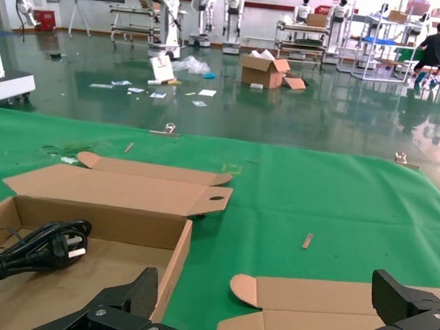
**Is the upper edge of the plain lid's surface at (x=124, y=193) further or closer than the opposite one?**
further

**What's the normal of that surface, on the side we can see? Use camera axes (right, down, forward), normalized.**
x=0.10, y=-0.98, z=-0.18

